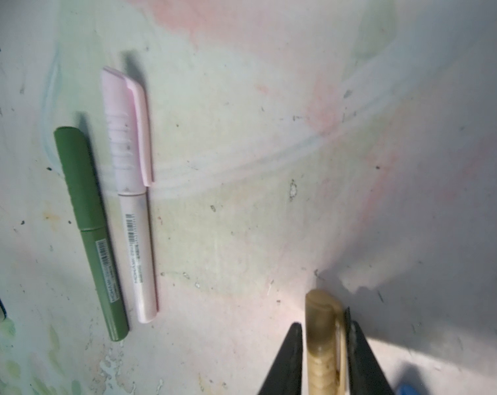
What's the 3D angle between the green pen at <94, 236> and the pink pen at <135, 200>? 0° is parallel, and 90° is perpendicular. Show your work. Ends: upper <65, 126>; lower <122, 339>
Axis, lower to upper (right, down, forward): x=-0.09, y=-0.98, z=-0.18
Other ends: upper <122, 70>; lower <147, 322>
Other axis, lower to upper: x=0.04, y=-0.97, z=-0.26
Result: 9 degrees
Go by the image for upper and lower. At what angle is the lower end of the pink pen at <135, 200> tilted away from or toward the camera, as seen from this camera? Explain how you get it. Ends: lower <147, 322>; upper <122, 70>
Axis, upper to lower (right, down, forward): x=-0.04, y=0.97, z=0.26
Result: Away by 18 degrees
